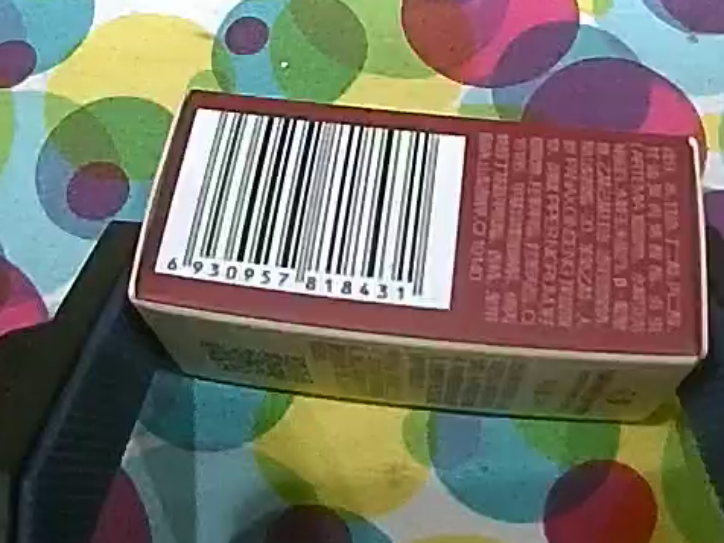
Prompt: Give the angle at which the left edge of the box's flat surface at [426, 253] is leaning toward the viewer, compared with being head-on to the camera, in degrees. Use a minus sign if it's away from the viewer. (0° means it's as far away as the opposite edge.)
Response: 0

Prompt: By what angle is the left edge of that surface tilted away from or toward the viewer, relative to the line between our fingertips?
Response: 1 degree away

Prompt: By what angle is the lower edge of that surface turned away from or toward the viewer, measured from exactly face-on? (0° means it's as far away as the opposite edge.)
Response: 20 degrees toward

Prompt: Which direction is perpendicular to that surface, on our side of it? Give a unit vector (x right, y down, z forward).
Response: x=-0.06, y=-0.32, z=-0.94

